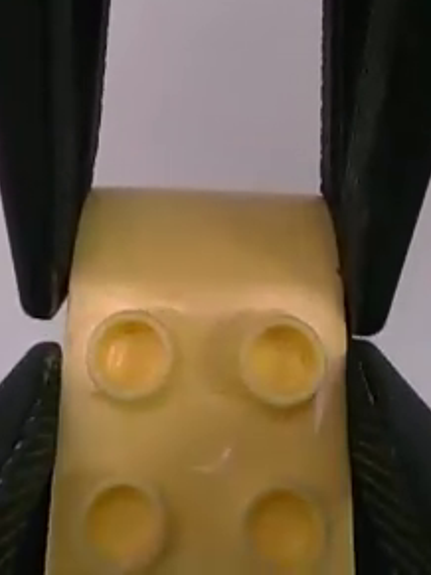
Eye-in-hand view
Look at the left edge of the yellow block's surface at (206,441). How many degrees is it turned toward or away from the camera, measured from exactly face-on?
0°
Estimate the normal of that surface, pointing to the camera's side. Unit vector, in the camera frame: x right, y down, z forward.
[0.01, -0.14, -0.99]
